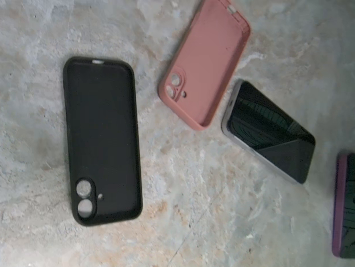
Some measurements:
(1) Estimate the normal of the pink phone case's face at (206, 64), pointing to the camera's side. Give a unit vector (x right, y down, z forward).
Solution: x=0.67, y=-0.19, z=-0.72
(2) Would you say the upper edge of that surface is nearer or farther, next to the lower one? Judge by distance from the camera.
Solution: Farther.
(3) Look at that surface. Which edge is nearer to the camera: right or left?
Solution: Left.
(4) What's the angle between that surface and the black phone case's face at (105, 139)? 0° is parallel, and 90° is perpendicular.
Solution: 0°.
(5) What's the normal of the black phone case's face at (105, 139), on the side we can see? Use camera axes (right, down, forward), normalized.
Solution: x=0.66, y=-0.18, z=-0.73
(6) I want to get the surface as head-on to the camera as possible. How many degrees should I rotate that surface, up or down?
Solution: Turn it down by 12°.
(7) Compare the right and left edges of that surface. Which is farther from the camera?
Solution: Right.
